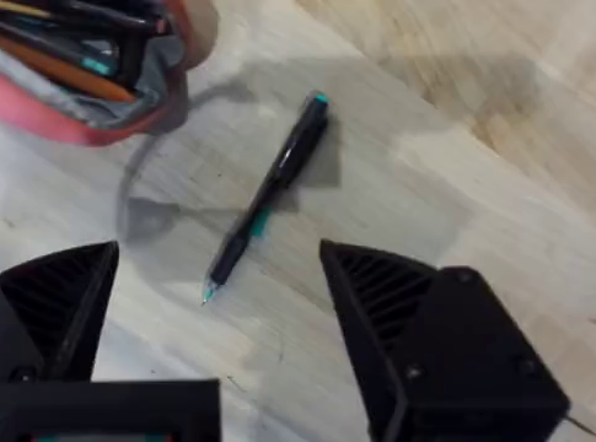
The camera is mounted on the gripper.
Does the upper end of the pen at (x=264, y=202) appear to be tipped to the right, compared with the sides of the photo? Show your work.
Ends: upper (x=331, y=98); lower (x=200, y=301)
Result: yes
